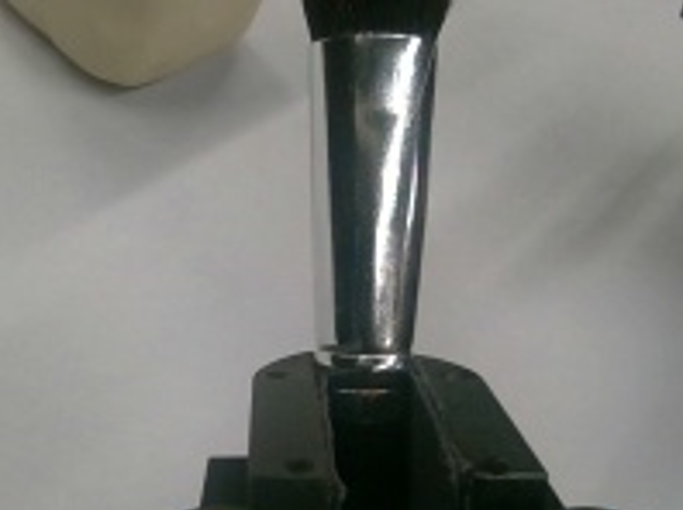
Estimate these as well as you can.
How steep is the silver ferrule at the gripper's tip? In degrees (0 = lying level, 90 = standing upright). 40 degrees
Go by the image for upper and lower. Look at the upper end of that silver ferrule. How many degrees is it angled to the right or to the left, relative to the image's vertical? 2 degrees to the right
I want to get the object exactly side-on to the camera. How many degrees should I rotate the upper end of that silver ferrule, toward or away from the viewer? turn it 2 degrees away from the viewer
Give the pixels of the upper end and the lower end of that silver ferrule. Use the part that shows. (376, 36) and (364, 367)
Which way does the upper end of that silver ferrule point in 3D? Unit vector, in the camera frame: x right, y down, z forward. x=0.02, y=-1.00, z=-0.09
